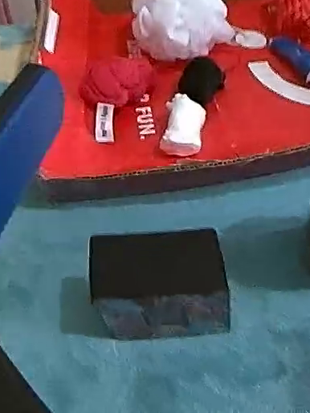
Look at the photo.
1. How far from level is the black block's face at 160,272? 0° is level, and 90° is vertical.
2°
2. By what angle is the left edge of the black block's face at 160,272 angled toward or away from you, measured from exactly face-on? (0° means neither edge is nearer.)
away from me by 5°
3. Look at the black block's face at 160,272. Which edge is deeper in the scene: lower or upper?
the upper edge
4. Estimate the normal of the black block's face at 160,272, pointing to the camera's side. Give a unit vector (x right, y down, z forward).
(-0.08, -0.56, -0.83)
